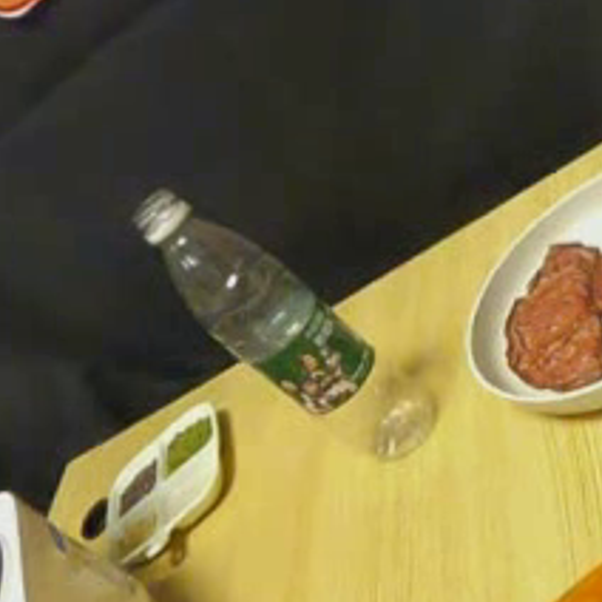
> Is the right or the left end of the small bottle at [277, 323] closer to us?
left
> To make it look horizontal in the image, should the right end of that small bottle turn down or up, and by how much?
turn it 40 degrees up
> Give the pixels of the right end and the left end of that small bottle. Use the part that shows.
[424, 436] and [141, 201]
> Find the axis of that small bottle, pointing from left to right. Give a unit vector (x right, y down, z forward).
(0.71, 0.66, 0.24)
